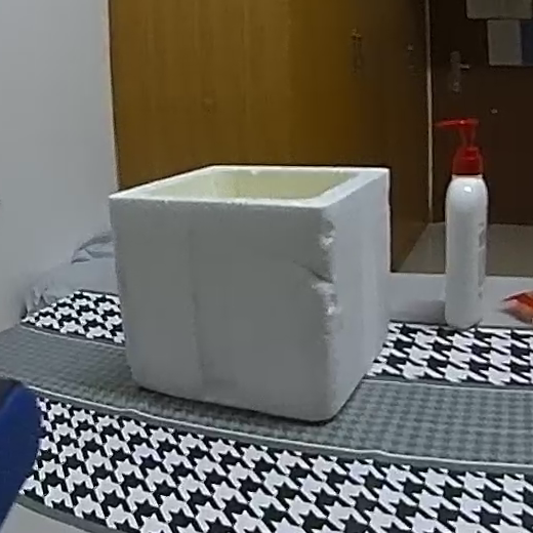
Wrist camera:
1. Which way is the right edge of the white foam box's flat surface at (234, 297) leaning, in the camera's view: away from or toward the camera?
Toward.
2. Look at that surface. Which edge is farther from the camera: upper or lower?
Lower.
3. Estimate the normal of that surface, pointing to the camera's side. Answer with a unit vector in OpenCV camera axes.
[-0.40, 0.28, -0.87]
